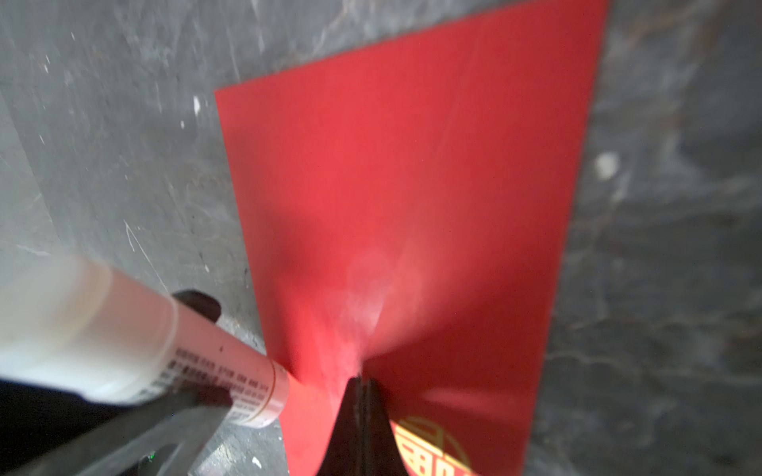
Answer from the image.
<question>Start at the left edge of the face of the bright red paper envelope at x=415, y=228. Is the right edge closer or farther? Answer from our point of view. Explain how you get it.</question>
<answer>Normal (right, down, forward): [-0.50, 0.29, -0.82]
Result: closer</answer>
